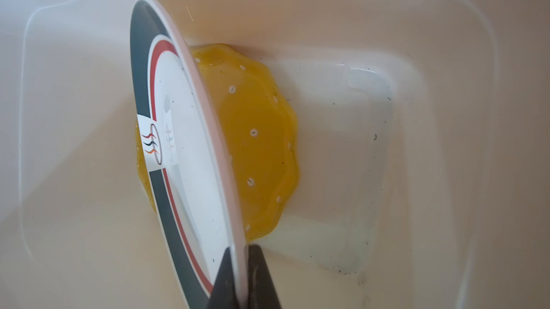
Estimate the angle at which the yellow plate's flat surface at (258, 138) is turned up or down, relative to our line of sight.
down by 6°
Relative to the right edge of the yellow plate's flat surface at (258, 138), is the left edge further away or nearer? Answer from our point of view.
further away
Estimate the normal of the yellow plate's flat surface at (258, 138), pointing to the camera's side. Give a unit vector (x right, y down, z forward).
(-0.20, 0.17, -0.96)
